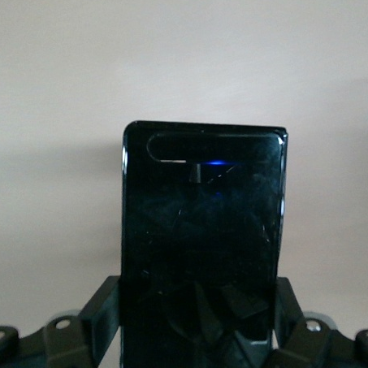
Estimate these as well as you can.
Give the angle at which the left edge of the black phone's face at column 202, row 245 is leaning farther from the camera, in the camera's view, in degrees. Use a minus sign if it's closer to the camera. 2
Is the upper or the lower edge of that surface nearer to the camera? Upper.
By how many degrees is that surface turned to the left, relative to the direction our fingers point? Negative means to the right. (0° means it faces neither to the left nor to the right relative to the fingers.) -1
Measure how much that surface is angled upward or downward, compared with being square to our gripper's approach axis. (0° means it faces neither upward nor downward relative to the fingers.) 2° up.
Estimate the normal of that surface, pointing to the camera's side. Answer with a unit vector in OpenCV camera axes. (-0.09, 0.10, -0.99)
